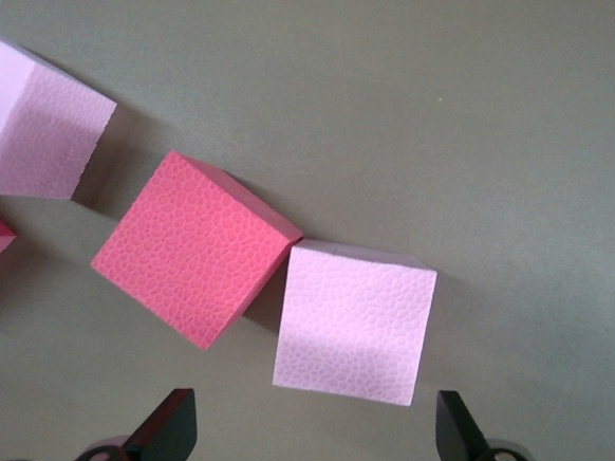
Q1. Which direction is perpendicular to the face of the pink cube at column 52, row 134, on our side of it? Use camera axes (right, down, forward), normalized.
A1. x=0.87, y=0.50, z=-0.06

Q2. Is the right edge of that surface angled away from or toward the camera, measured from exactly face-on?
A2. away from the camera

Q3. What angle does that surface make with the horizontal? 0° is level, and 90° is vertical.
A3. 89°

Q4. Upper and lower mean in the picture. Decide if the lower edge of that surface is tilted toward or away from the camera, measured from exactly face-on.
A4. away from the camera

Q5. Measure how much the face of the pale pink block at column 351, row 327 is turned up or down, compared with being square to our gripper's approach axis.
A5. 1° down

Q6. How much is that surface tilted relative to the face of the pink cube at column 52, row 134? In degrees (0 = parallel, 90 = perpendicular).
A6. 89°

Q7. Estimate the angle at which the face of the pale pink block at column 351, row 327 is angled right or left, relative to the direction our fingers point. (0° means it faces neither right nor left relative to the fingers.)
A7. 1° right

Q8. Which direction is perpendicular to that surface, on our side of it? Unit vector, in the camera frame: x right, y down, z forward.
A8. x=-0.07, y=0.05, z=-1.00

